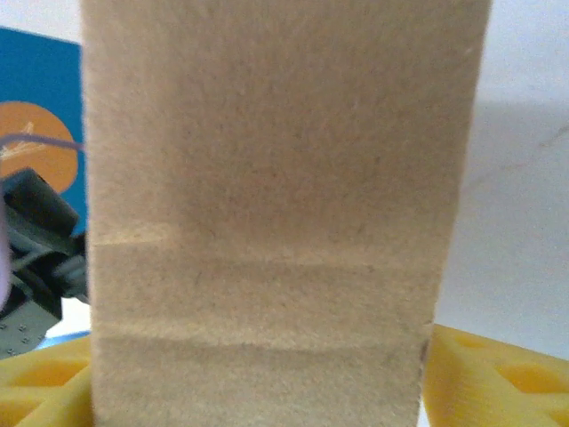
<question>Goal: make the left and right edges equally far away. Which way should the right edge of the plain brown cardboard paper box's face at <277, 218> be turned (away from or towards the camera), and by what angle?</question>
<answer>turn it towards the camera by 1°</answer>
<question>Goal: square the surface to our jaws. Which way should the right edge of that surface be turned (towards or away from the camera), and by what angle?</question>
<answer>turn it towards the camera by 2°</answer>
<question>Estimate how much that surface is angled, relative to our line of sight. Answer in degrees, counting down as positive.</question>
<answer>14</answer>
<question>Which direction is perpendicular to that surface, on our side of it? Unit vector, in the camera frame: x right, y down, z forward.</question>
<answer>(0.03, 0.22, -0.97)</answer>
